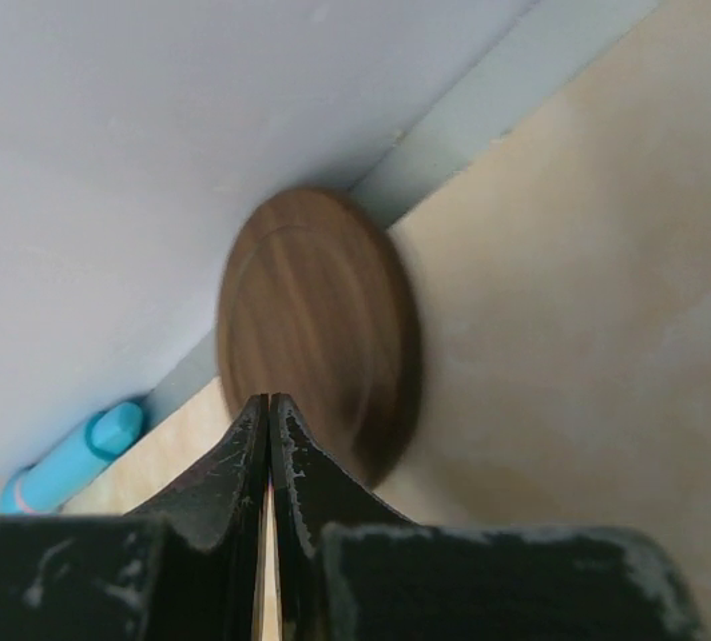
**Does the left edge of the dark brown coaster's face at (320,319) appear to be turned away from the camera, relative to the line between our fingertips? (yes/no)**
yes

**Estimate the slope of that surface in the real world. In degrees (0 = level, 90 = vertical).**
2°

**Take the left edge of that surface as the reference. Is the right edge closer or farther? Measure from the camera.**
closer

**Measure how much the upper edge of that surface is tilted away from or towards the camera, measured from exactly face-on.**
4° towards the camera

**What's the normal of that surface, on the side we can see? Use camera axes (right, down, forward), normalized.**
[-0.74, 0.04, -0.67]

